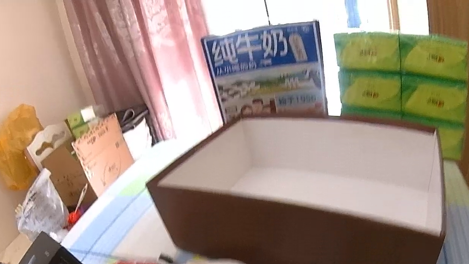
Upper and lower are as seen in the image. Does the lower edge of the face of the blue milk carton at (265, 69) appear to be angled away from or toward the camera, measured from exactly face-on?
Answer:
Away
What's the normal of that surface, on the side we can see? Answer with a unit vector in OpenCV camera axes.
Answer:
[-0.14, 0.37, -0.92]
